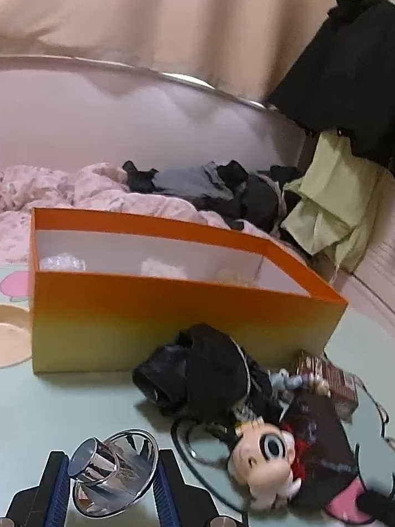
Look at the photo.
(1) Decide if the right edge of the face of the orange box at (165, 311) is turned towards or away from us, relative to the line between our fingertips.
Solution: away from us
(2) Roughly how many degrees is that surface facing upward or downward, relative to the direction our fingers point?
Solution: 30 degrees downward
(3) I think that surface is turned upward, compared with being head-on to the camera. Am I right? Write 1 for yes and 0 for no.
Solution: 0
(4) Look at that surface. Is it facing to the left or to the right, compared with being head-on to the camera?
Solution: to the right
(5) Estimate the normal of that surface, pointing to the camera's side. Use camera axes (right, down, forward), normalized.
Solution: (0.40, 0.45, -0.80)
